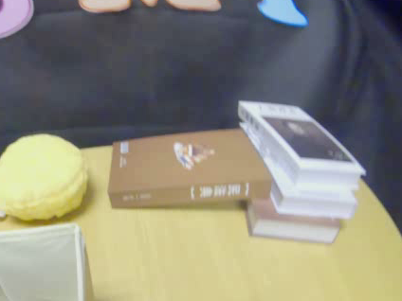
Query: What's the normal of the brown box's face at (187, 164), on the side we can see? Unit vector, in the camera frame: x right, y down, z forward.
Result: x=-0.04, y=-0.83, z=-0.55
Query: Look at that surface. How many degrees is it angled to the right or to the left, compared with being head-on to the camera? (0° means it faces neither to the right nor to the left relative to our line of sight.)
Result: left by 6°
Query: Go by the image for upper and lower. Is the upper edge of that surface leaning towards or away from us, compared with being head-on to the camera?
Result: away
